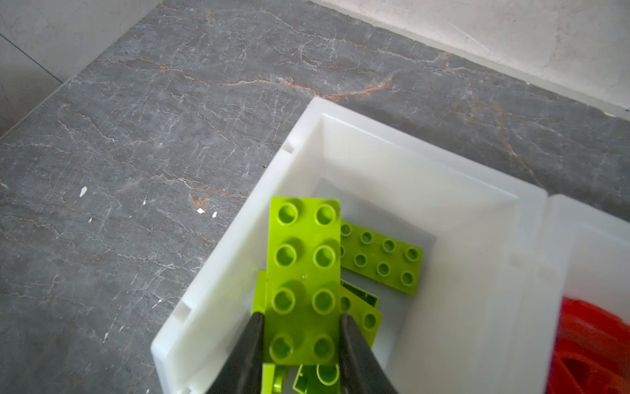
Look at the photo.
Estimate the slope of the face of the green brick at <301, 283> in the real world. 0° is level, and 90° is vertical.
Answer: 10°
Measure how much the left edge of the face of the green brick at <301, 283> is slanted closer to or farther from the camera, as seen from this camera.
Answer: 3° closer to the camera
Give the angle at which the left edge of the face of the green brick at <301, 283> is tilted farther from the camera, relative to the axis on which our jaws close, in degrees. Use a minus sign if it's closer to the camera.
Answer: -3
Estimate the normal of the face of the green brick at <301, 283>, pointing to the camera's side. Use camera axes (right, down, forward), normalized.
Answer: (0.11, -0.28, -0.95)
